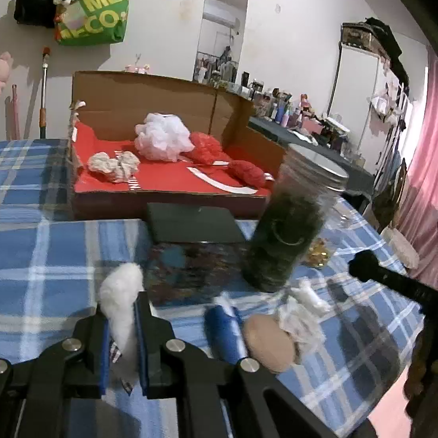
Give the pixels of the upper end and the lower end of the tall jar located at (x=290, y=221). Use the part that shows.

(x=317, y=152) and (x=255, y=287)

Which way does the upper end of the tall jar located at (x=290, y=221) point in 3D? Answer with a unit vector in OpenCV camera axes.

(0.29, -0.83, -0.48)

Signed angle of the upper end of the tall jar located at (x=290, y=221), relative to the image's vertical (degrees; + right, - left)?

25

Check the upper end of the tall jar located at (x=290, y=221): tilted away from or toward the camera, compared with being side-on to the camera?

Toward the camera

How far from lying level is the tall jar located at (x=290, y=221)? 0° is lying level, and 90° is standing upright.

87°

